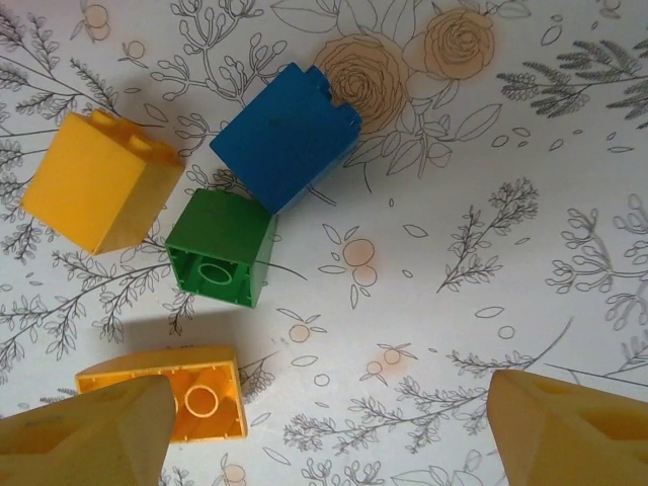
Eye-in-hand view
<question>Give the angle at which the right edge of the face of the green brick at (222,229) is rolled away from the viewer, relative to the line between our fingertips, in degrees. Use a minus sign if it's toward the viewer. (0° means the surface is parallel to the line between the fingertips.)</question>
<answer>9</answer>
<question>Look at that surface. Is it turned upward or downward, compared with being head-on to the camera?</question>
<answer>Up.</answer>
